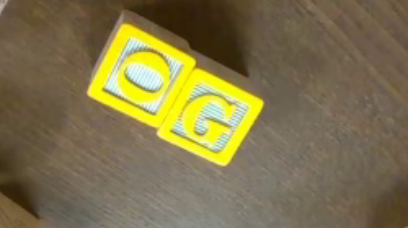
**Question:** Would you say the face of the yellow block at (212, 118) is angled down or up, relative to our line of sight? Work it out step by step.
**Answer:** Normal (right, down, forward): (0.11, 0.37, -0.92)
Result: down

